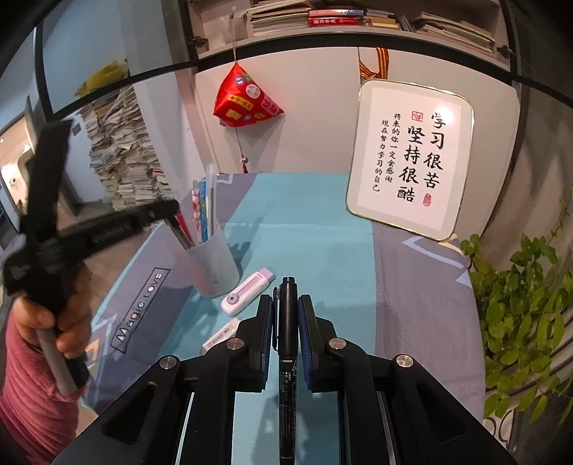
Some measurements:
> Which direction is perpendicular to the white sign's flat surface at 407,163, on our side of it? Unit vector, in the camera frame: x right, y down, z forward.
(-0.54, 0.24, -0.81)
